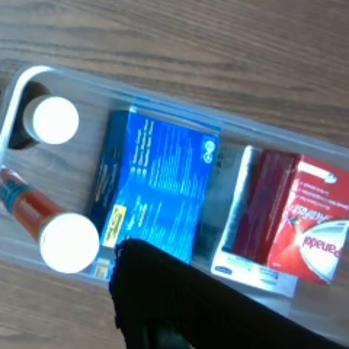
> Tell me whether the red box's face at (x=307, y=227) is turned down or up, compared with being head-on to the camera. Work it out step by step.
Normal (right, down, forward): [0.72, 0.24, -0.65]
Result: Down.
